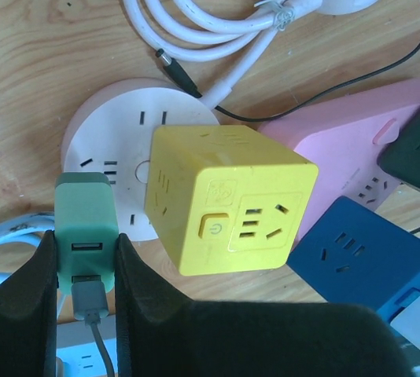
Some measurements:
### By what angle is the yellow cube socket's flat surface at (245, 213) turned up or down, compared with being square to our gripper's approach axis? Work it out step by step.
Normal (right, down, forward): [0.43, 0.45, -0.78]
Fingers: [-0.19, -0.76, 0.62]
Result: up by 23°

